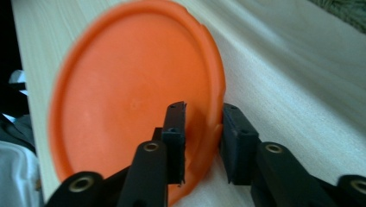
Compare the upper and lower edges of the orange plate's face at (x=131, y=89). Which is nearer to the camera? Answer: The lower edge
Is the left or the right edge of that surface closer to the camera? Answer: The right edge
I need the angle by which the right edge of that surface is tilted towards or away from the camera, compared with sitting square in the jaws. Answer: 24 degrees towards the camera
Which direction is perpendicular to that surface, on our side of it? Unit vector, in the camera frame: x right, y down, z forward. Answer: [-0.40, -0.25, -0.88]
